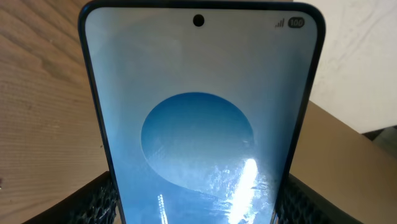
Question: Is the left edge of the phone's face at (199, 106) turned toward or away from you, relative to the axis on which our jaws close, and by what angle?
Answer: away by 3°

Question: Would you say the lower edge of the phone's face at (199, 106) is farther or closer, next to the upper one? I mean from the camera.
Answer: farther

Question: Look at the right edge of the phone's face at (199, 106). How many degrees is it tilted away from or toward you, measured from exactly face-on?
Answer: toward by 4°

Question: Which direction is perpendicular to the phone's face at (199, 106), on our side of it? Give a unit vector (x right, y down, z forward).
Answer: x=-0.06, y=0.40, z=-0.91

